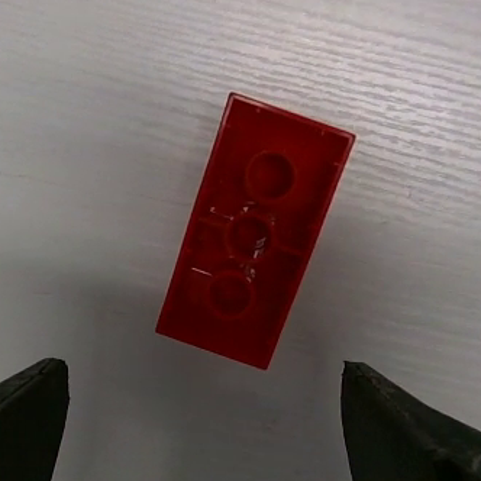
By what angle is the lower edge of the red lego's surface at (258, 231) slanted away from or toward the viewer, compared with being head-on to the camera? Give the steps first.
Normal (right, down, forward): [-0.03, 0.20, -0.98]
Result: 11 degrees away from the viewer.
